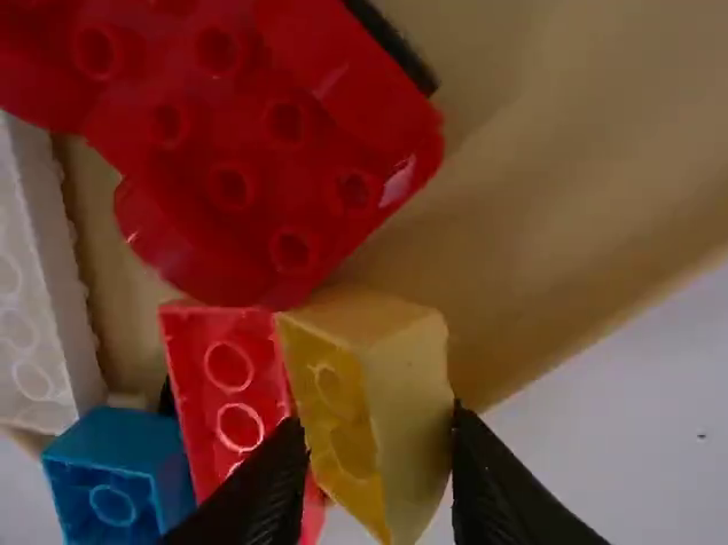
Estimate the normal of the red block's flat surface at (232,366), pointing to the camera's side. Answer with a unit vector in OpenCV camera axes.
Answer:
[-0.33, 0.27, -0.90]
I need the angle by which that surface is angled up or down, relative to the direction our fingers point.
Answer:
9° up
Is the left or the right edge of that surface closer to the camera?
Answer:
Right
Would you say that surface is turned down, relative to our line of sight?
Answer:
Yes
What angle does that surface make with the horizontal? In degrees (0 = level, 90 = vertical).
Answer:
9°
